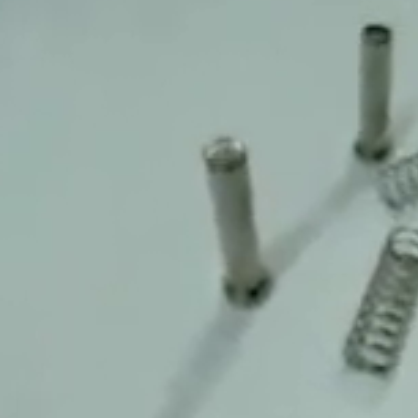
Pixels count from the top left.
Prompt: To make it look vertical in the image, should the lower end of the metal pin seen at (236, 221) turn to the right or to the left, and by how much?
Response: turn it to the left by 10 deg

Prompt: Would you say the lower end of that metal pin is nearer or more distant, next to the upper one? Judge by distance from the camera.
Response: more distant

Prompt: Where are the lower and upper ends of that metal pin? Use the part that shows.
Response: (250, 304) and (222, 137)

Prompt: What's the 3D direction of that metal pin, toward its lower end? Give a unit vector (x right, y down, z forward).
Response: (0.16, 0.74, 0.65)

